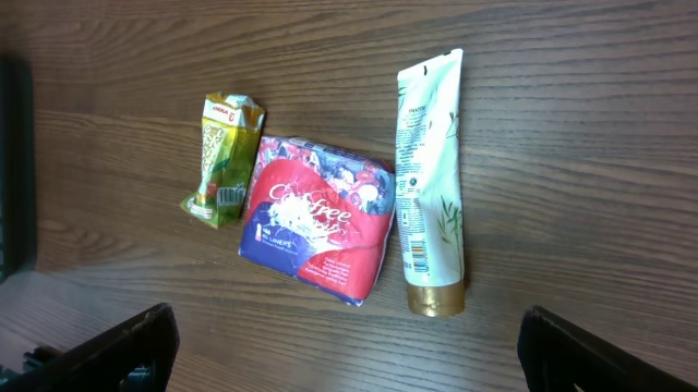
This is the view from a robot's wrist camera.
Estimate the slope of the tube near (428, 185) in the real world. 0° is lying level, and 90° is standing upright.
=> 3 degrees
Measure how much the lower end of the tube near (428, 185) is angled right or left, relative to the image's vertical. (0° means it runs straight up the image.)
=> right by 2 degrees
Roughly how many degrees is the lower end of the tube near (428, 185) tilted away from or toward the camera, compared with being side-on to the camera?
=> toward the camera by 3 degrees
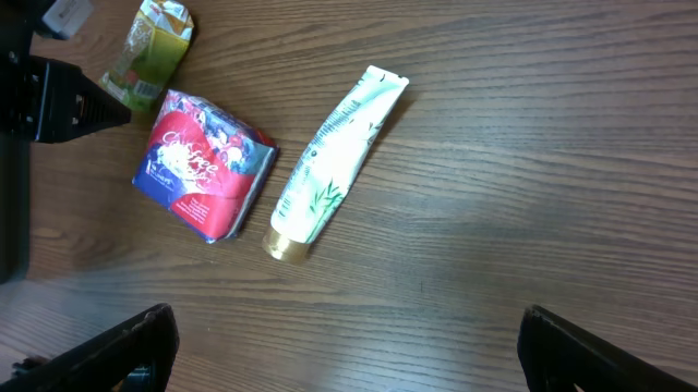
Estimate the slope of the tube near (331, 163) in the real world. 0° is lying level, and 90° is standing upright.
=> 2 degrees
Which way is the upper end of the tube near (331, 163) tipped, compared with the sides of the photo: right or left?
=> right
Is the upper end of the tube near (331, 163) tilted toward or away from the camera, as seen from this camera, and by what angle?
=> toward the camera by 6 degrees
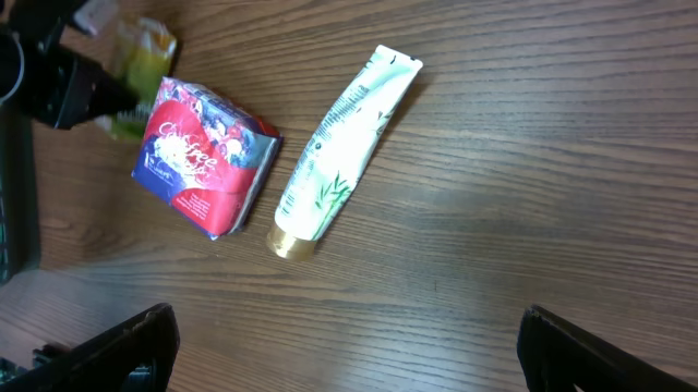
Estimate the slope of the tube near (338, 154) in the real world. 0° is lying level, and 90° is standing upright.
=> 0 degrees
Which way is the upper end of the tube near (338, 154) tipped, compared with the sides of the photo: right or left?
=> right
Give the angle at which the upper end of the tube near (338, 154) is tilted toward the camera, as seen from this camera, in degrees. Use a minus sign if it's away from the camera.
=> 11
